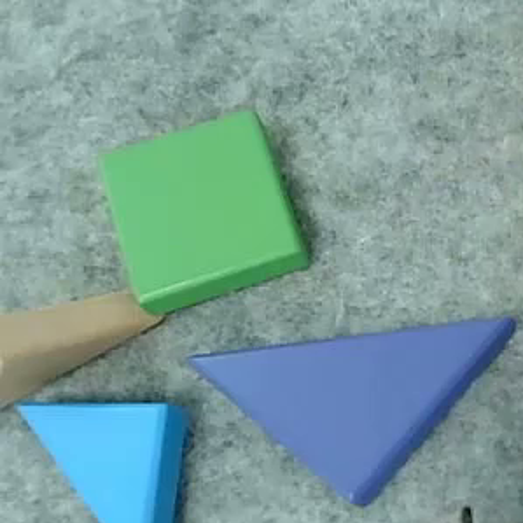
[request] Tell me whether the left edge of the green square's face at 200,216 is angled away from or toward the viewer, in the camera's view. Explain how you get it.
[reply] Normal (right, down, forward): (-0.37, -0.38, -0.85)
Result: away
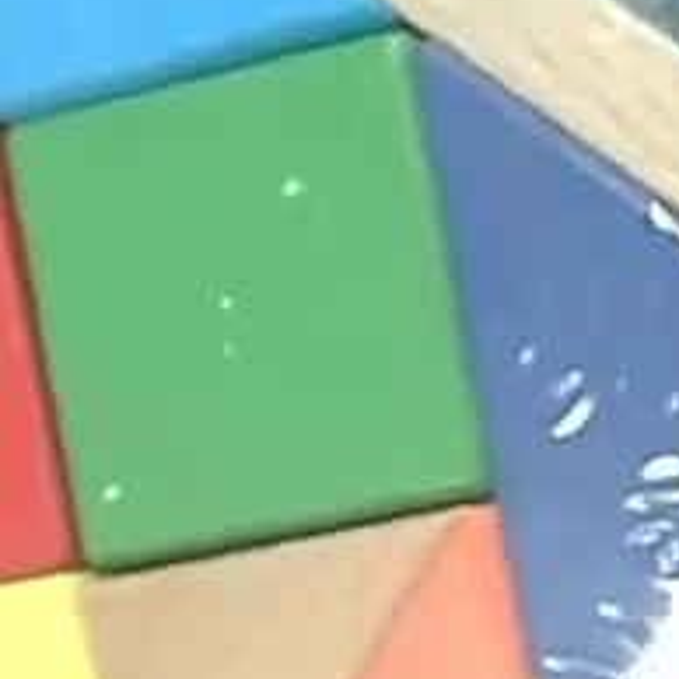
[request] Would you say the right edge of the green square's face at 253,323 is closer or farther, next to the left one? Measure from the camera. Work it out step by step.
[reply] Normal (right, down, forward): (-0.55, -0.05, -0.84)
Result: closer
